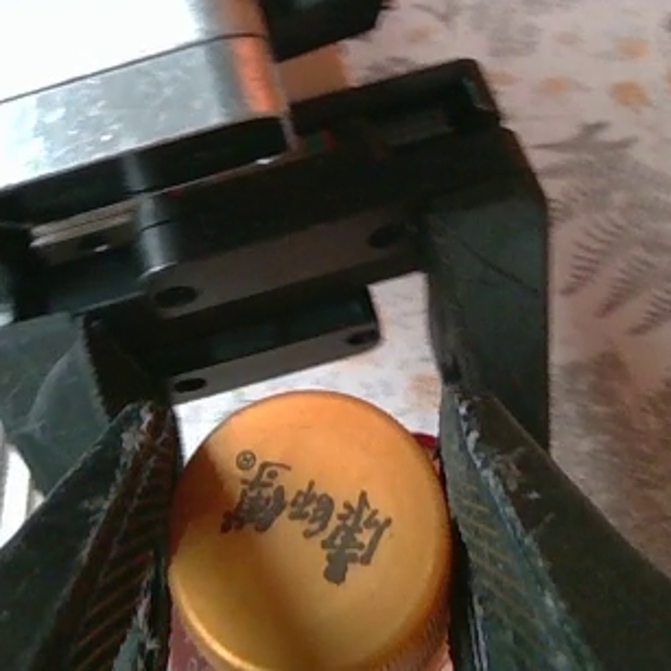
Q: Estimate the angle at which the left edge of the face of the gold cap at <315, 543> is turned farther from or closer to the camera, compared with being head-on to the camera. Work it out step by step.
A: Normal (right, down, forward): (-0.11, -0.32, -0.94)
Result: 7° farther from the camera.
